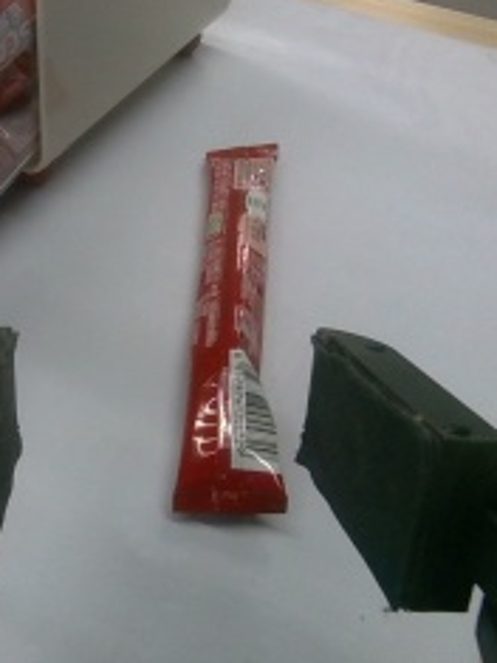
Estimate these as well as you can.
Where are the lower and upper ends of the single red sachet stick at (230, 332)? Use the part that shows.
(223, 517) and (236, 146)
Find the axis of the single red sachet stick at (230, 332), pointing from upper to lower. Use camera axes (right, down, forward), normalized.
(-0.01, 0.76, -0.65)
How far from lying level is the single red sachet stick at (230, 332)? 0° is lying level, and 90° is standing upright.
0°
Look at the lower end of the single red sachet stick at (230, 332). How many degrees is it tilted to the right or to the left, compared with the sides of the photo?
Left by 2°
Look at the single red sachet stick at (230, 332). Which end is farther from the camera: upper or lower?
Upper
